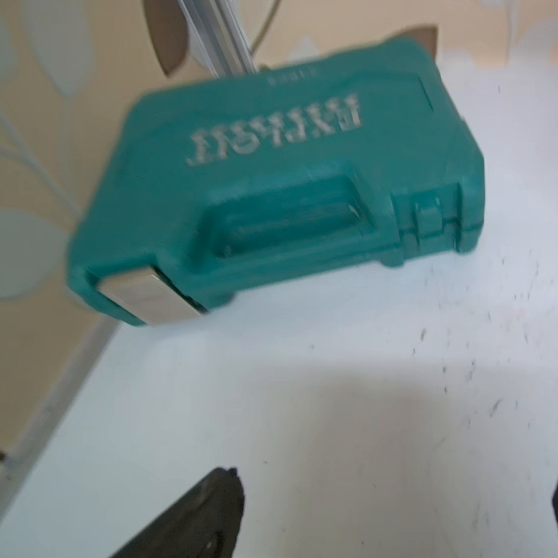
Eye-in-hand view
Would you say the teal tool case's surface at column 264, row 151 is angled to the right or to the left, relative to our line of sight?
To the left.
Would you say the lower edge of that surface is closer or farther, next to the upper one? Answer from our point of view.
Closer.
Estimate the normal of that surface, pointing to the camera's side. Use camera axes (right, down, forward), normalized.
x=-0.37, y=-0.57, z=-0.73
